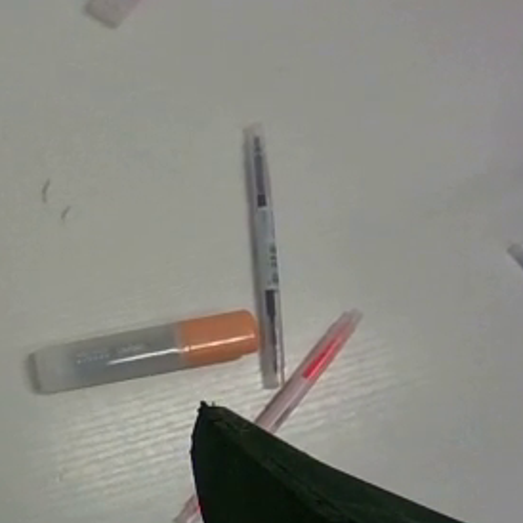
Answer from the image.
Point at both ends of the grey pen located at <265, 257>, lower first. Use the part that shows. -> <276, 387> and <253, 125>
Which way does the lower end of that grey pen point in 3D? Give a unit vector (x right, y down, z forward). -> (0.09, 0.95, -0.29)
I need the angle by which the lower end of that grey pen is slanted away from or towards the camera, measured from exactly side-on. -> towards by 18°
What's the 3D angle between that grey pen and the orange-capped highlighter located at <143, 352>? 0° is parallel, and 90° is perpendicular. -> 80°
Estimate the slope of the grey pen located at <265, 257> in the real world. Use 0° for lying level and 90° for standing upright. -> 1°
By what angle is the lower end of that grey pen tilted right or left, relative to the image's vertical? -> right by 5°
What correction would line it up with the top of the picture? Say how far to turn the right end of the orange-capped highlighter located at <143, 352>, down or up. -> turn it down by 11°
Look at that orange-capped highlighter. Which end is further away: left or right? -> right
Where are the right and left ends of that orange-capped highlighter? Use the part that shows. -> <258, 331> and <34, 373>
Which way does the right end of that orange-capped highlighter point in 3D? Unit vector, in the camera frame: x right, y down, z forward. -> (0.92, -0.17, 0.36)
